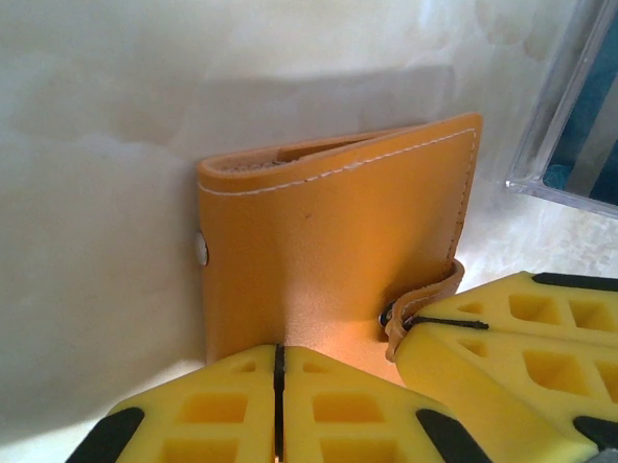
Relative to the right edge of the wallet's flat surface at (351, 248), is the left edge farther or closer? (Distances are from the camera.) Closer
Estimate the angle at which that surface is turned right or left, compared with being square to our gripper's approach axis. 34° right
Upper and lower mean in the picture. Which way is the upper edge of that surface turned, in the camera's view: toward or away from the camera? Toward the camera
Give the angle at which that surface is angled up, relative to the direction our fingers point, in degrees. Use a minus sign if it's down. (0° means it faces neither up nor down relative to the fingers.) -2
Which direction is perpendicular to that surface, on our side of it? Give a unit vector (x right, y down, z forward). (0.61, 0.42, -0.67)
